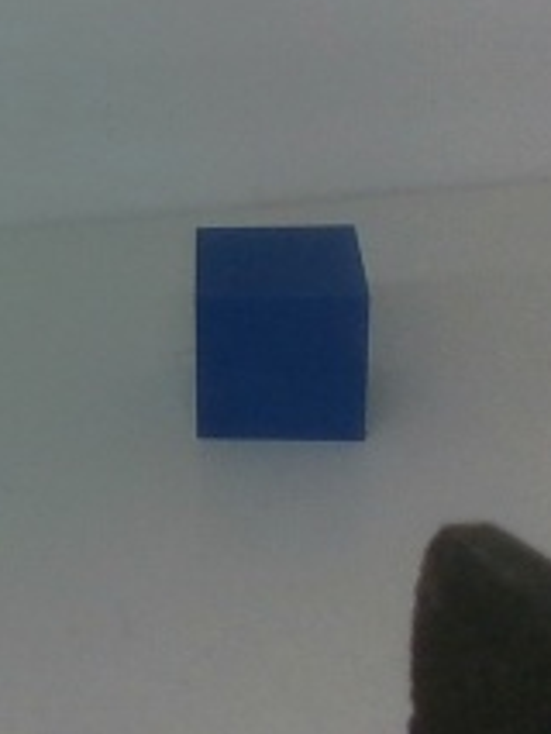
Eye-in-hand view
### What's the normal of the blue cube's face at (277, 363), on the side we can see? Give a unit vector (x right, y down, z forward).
(-0.05, 0.57, -0.82)

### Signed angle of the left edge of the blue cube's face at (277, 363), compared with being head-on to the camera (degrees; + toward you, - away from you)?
-3

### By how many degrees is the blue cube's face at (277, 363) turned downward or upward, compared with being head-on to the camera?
34 deg down

